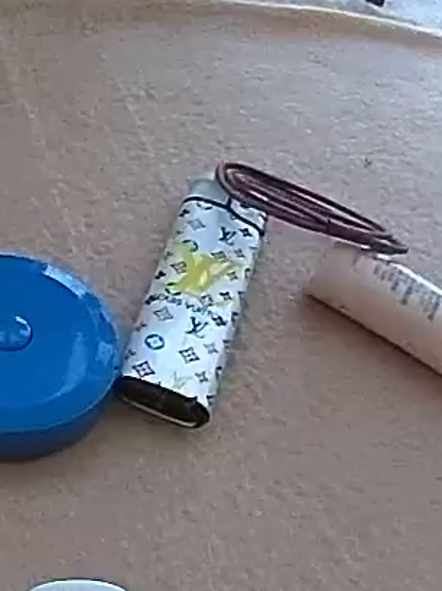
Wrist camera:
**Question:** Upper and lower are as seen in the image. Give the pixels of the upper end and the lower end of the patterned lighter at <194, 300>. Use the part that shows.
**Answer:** <231, 184> and <156, 417>

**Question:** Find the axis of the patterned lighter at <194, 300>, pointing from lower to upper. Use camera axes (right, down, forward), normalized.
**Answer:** (0.20, -0.66, 0.72)

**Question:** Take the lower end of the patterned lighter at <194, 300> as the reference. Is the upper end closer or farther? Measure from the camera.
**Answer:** farther

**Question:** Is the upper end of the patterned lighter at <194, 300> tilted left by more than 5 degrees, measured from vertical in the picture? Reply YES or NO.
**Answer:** NO

